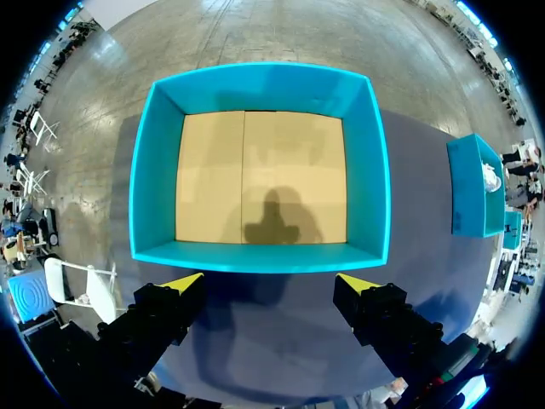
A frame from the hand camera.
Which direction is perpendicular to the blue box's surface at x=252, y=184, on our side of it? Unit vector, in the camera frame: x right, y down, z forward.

x=0.01, y=-0.02, z=-1.00

